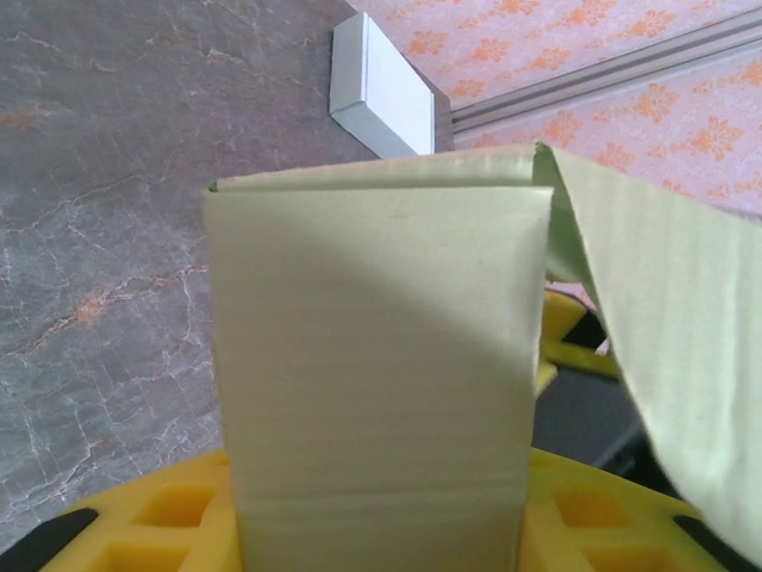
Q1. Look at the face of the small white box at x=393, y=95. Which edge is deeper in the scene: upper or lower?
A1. the upper edge

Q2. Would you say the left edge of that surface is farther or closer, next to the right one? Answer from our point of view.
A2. closer

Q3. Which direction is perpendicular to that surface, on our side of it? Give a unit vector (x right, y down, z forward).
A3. [0.84, -0.09, -0.53]

